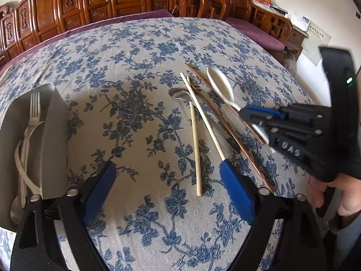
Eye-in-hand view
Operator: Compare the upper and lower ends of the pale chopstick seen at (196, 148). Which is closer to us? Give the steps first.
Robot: Ends: upper (191, 100); lower (199, 195)
Axis, lower to upper (right, down, forward): [-0.04, -0.87, 0.48]
Result: The lower end
